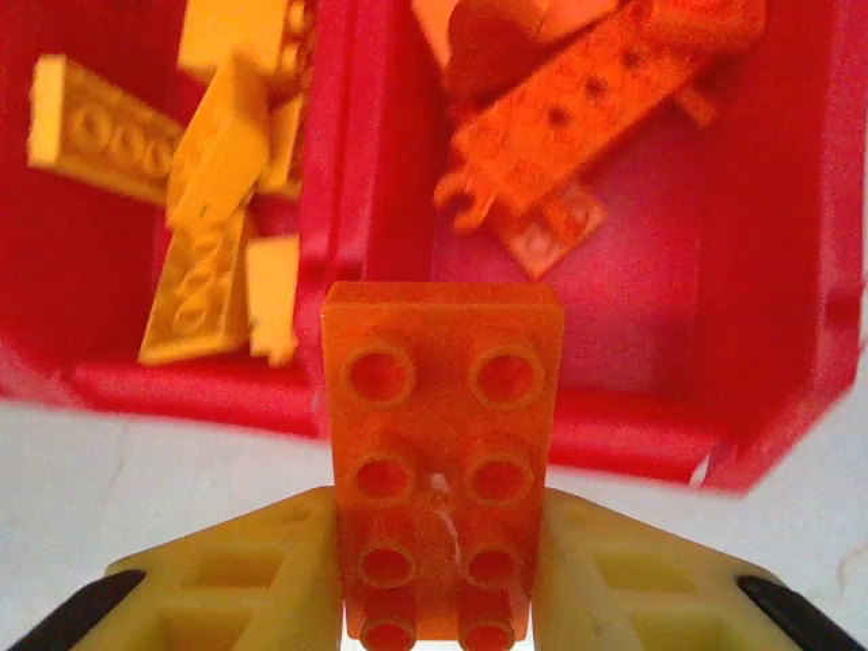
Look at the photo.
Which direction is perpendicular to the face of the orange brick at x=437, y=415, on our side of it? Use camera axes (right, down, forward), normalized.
[-0.01, 0.38, -0.92]

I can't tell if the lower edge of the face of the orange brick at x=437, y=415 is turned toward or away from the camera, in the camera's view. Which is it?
Away from the camera

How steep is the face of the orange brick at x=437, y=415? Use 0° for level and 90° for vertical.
23 degrees

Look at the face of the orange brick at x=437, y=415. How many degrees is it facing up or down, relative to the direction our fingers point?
Up by 4 degrees

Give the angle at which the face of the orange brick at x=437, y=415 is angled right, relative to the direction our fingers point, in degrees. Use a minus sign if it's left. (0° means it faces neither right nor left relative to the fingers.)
0

